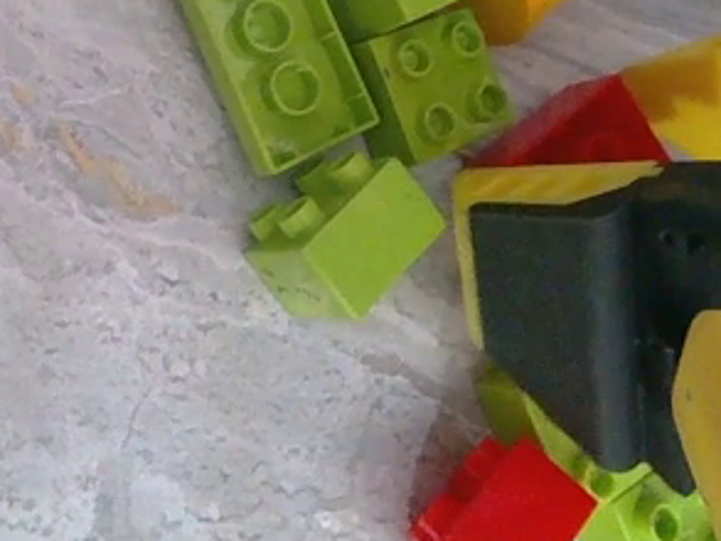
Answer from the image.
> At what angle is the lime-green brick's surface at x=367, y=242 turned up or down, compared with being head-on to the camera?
3° up
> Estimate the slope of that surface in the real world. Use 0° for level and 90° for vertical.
2°
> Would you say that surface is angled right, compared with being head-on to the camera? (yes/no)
yes
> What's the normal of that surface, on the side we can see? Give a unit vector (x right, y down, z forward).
[0.47, -0.02, -0.88]
